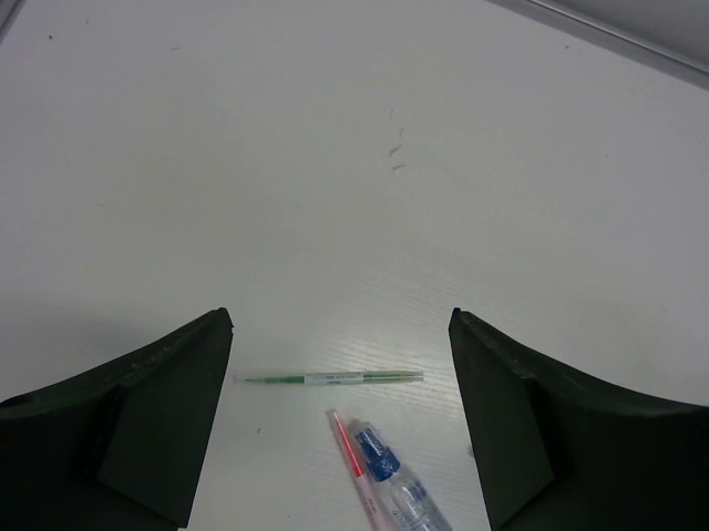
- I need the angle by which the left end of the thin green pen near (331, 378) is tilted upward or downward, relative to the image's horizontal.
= Down by 1°
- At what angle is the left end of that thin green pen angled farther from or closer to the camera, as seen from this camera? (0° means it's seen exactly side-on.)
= Closer by 8°
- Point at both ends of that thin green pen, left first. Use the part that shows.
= (236, 381) and (423, 376)
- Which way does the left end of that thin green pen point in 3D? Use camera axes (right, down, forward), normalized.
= x=-0.98, y=-0.02, z=-0.18
